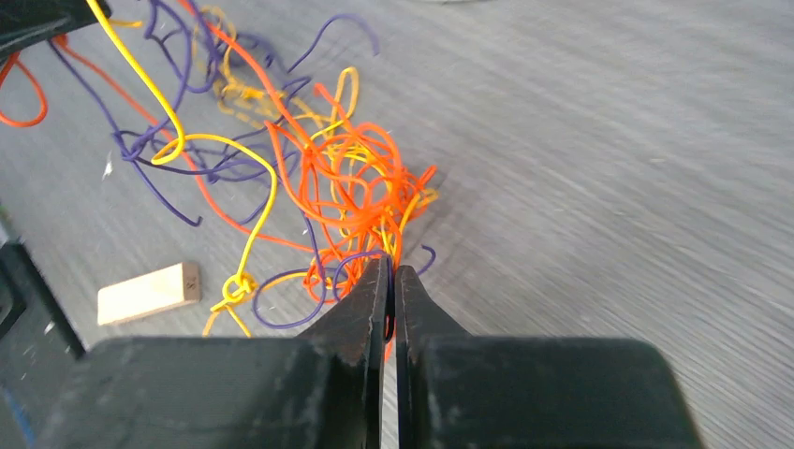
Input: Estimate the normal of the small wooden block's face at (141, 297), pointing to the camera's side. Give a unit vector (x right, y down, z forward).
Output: (-0.32, -0.19, -0.93)
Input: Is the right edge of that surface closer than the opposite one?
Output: yes
